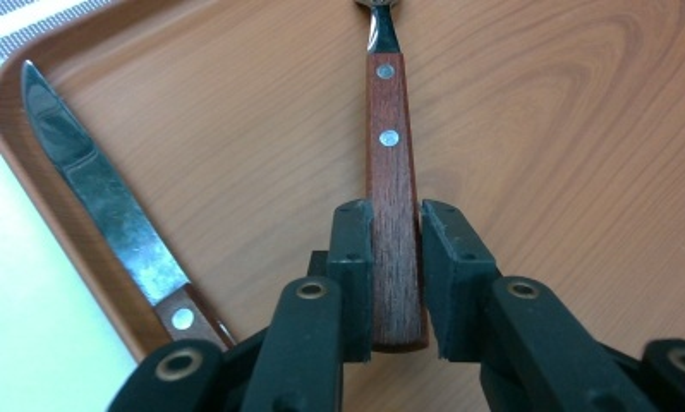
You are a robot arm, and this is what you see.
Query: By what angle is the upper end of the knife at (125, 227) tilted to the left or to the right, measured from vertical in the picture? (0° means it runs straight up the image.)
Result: left by 34 degrees
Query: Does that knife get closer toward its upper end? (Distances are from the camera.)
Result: nope
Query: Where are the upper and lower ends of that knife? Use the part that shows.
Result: (15, 65) and (214, 358)
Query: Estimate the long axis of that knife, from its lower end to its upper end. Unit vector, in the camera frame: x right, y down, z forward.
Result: x=-0.63, y=-0.73, z=0.26
